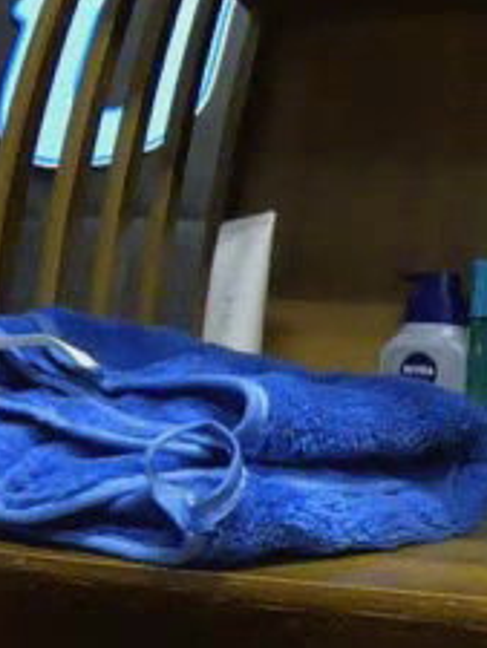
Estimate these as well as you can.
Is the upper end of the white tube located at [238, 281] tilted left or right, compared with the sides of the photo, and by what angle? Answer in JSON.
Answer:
{"direction": "right", "degrees": 8}
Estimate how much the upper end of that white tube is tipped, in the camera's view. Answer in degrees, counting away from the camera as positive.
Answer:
10
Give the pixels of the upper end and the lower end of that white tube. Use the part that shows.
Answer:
[249, 210] and [229, 352]
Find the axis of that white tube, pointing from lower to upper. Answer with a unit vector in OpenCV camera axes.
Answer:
[0.08, -0.99, 0.12]
